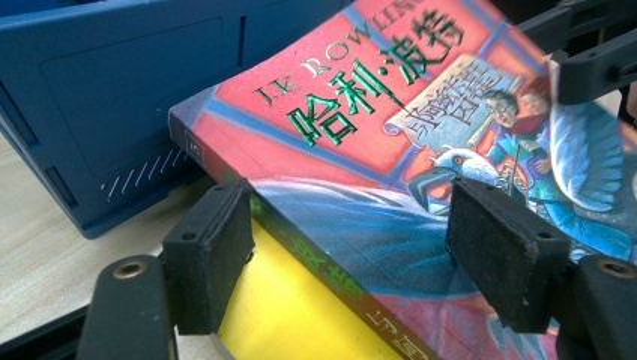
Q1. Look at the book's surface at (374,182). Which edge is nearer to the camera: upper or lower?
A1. lower

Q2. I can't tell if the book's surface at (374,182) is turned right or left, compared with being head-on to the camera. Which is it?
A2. right

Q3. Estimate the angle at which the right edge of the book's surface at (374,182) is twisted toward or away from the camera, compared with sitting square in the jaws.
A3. 14 degrees away

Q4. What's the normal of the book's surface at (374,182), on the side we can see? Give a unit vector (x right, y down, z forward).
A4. (0.25, -0.49, -0.83)

